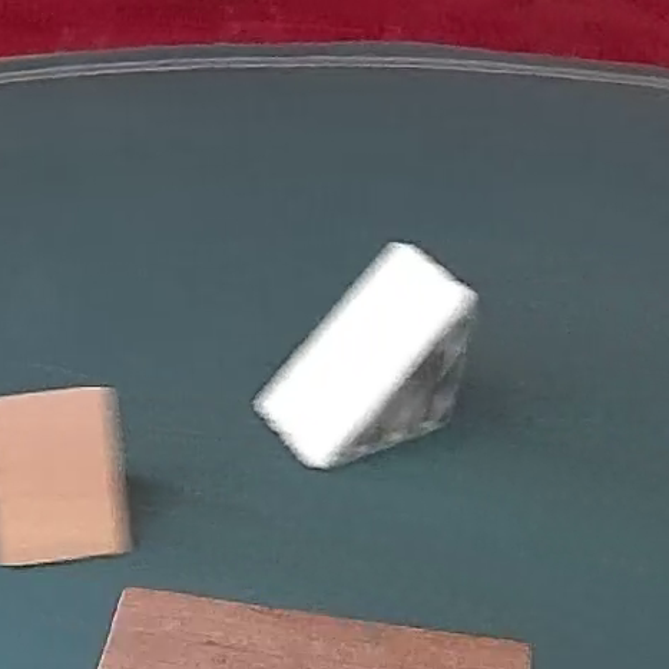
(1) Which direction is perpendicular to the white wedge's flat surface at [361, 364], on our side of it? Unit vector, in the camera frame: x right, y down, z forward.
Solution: (-0.50, -0.37, -0.78)
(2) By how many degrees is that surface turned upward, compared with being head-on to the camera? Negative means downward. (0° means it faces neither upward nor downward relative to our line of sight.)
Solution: 23
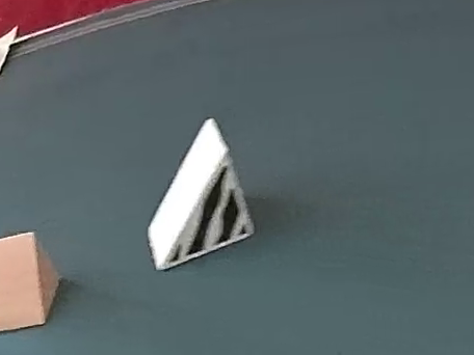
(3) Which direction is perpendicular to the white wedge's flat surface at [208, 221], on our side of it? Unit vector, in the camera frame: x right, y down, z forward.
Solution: (0.24, 0.50, -0.83)
